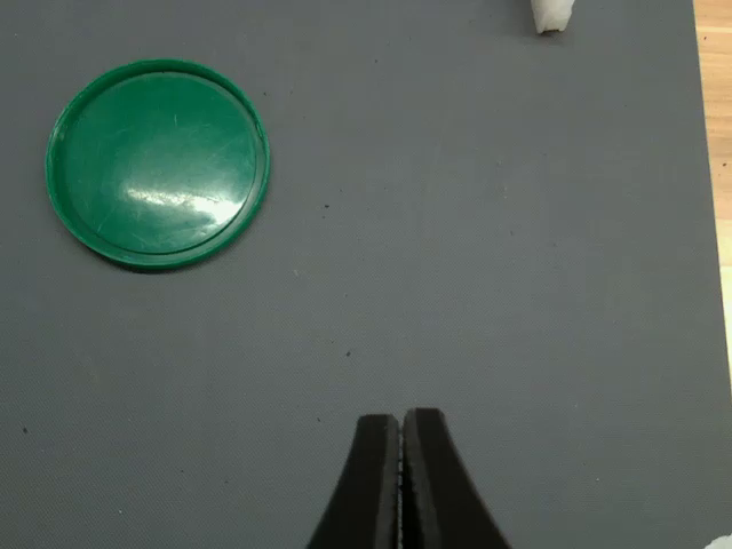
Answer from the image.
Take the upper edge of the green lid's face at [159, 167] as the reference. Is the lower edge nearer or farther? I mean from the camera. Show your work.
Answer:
Normal (right, down, forward): [0.03, -0.27, -0.96]
Result: Nearer
